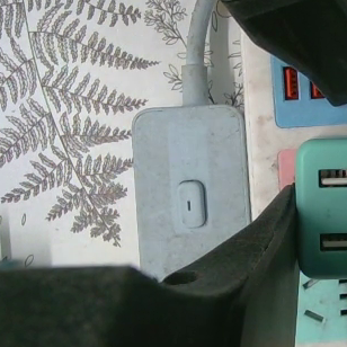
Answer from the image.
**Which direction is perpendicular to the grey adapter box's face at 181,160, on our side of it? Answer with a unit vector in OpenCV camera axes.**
x=-0.34, y=0.08, z=-0.94

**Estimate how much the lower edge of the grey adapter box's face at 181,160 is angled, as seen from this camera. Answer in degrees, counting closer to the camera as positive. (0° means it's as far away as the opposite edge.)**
-3

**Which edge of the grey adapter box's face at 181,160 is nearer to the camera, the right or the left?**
right

